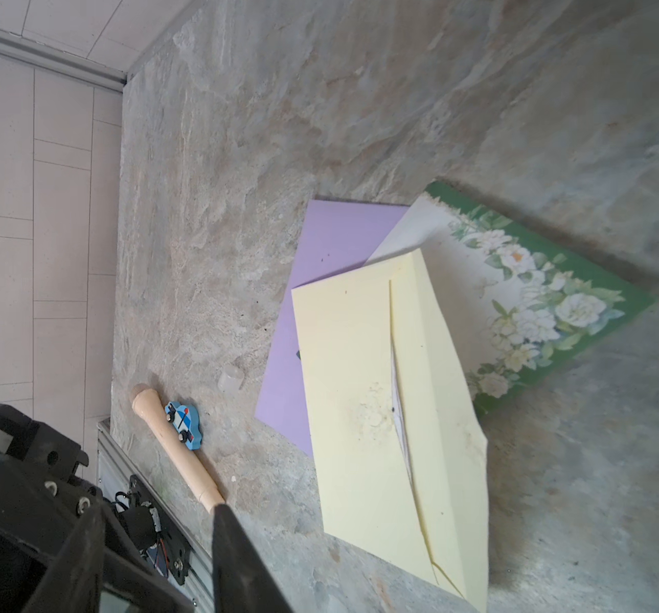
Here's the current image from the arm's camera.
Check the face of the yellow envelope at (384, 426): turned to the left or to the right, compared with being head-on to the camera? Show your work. Normal (right, down, forward): [-0.61, 0.02, -0.79]
Result: Left.
